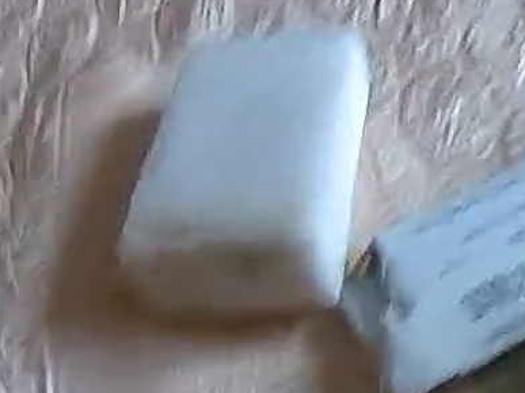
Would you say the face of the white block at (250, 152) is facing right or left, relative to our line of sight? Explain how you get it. Normal (right, down, forward): [-0.23, -0.66, -0.71]
Result: left
